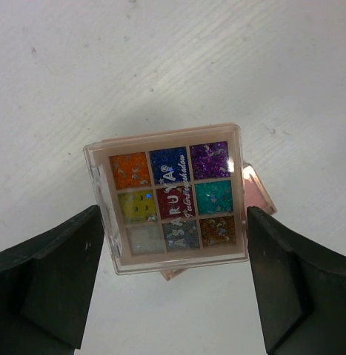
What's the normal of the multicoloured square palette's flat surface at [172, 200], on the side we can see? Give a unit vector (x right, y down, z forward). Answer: (-0.02, 0.31, -0.95)
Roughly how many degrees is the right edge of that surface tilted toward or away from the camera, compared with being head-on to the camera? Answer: 1 deg toward the camera.
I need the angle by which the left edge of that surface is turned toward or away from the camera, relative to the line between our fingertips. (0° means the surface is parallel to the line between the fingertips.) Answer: 2 deg toward the camera.
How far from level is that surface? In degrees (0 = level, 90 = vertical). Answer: 8 deg.
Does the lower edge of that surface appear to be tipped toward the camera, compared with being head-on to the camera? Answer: No.
